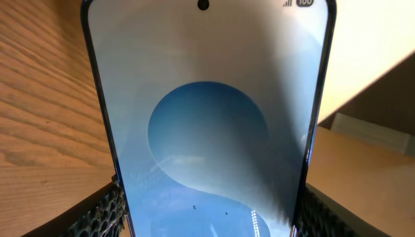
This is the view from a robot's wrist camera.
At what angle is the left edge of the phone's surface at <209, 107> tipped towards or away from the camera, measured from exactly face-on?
5 degrees away
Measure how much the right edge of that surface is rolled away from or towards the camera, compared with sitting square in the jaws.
4 degrees towards
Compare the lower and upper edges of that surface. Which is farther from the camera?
lower
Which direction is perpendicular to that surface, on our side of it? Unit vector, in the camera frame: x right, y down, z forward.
(-0.08, 0.36, -0.93)
